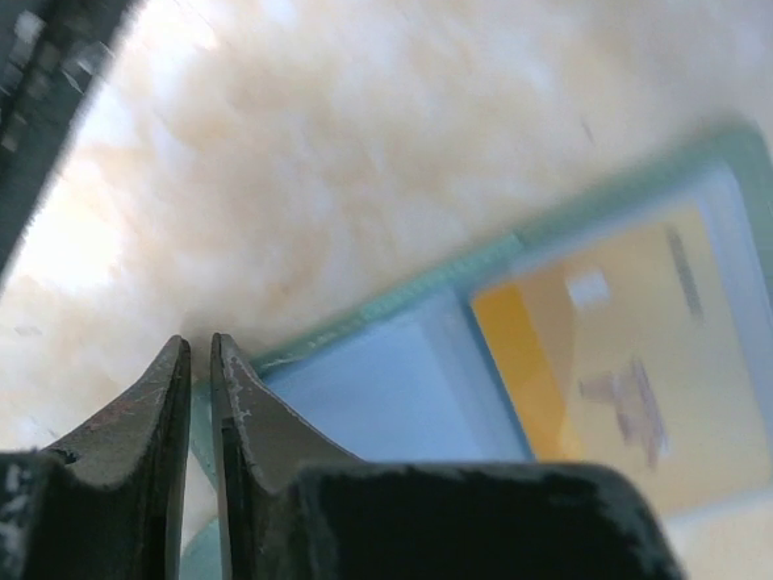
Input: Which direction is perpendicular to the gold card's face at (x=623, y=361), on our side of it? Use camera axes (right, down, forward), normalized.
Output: (0.29, 0.33, -0.90)
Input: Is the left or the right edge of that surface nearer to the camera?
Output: left
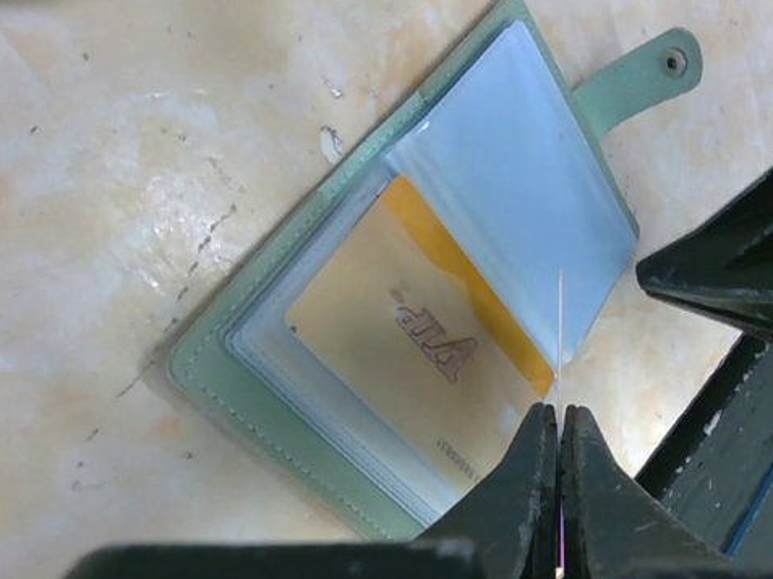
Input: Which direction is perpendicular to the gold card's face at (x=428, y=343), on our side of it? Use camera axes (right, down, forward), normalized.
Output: (0.59, 0.03, -0.81)
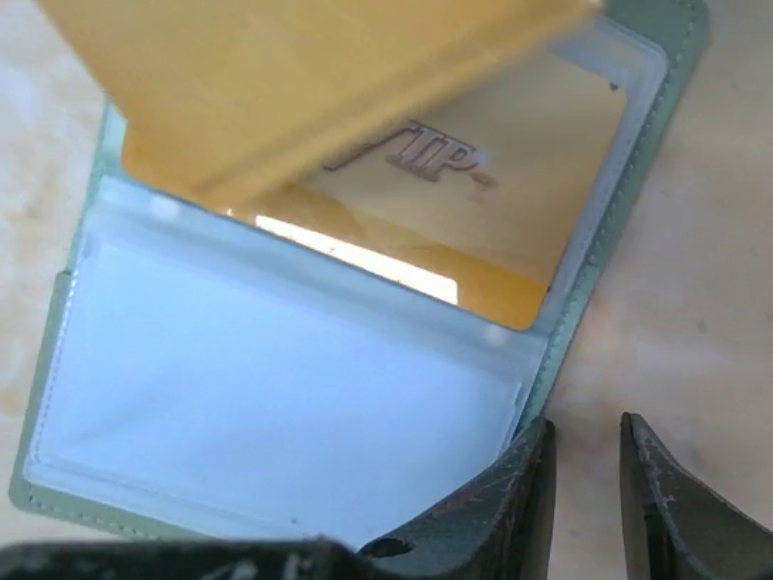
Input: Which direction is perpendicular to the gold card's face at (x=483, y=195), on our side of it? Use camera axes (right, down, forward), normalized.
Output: (-0.12, 0.23, -0.97)
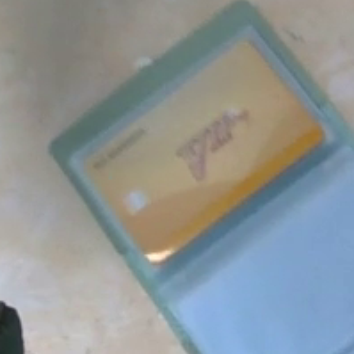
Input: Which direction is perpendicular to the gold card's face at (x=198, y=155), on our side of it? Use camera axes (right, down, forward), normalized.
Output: (-0.20, -0.22, -0.95)
